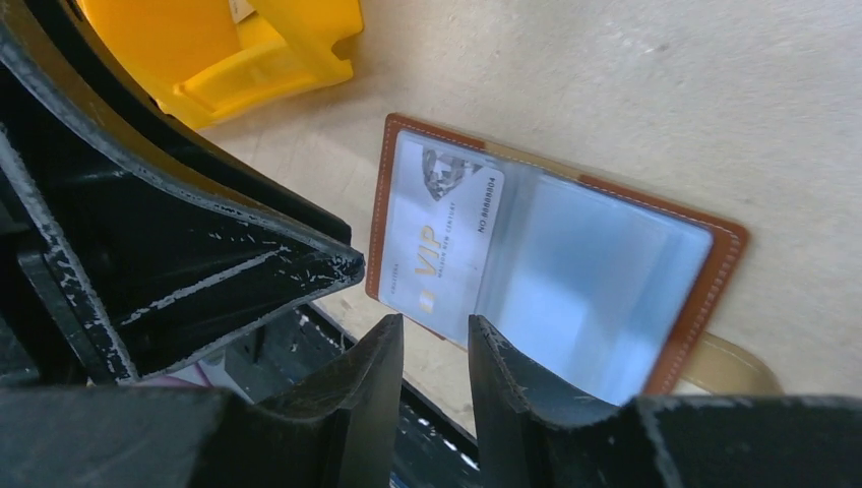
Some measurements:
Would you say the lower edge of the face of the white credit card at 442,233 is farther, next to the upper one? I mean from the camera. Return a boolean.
True
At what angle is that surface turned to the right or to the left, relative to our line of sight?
To the left by 37°
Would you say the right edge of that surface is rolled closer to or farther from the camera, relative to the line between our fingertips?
Closer to the camera
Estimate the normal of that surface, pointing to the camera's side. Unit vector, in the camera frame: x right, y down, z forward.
[-0.61, 0.25, -0.75]
